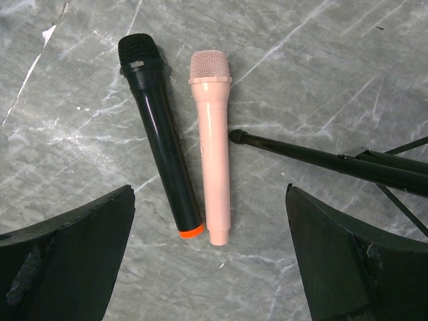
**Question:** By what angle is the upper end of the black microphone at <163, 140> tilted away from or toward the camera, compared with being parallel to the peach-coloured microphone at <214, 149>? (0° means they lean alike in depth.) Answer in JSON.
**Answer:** {"direction": "away", "degrees": 3}

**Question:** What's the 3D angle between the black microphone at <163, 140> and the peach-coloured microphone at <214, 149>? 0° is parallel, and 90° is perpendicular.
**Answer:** 11°

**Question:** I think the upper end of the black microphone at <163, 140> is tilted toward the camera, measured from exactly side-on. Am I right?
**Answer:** yep

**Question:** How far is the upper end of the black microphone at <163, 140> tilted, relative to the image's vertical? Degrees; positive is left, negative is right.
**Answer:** 17

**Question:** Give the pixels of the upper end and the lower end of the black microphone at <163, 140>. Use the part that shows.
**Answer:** <132, 34> and <192, 236>

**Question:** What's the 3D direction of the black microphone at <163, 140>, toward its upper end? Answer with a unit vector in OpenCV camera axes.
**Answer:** (-0.24, -0.94, -0.25)

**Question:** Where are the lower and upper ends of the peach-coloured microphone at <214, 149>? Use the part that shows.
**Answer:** <219, 245> and <208, 50>

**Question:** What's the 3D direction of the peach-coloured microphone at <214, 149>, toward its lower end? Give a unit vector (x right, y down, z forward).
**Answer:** (0.06, 0.96, 0.26)

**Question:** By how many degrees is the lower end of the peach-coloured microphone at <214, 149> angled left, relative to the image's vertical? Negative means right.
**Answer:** -3

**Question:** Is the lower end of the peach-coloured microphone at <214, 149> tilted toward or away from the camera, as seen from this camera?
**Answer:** away

